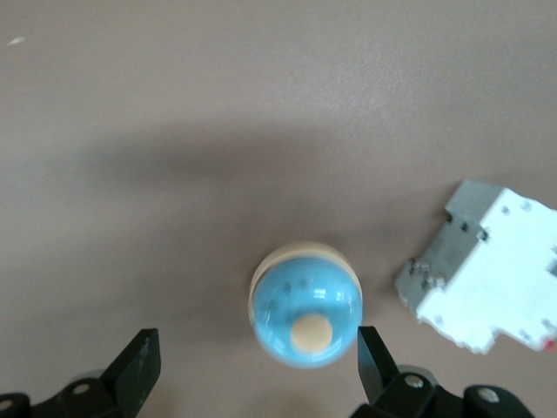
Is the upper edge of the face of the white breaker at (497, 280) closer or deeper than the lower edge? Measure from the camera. closer
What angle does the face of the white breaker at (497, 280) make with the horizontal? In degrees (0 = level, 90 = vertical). 2°
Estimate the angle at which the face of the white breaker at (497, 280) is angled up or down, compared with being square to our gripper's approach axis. down by 5°
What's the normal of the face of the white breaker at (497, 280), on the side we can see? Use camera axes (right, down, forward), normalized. [-0.01, 0.21, -0.98]
